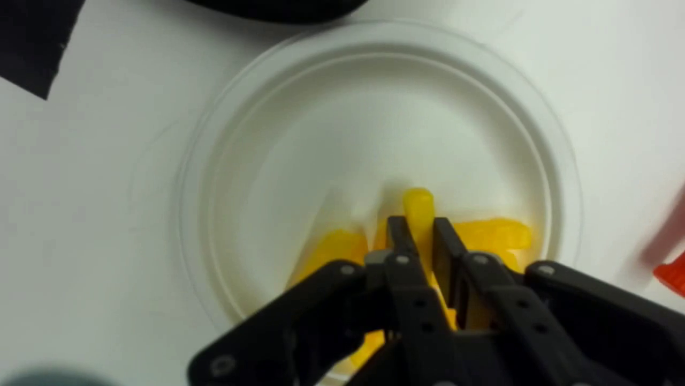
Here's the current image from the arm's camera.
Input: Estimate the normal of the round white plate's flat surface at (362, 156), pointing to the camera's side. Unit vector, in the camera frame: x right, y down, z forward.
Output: (-0.02, 0.23, -0.97)
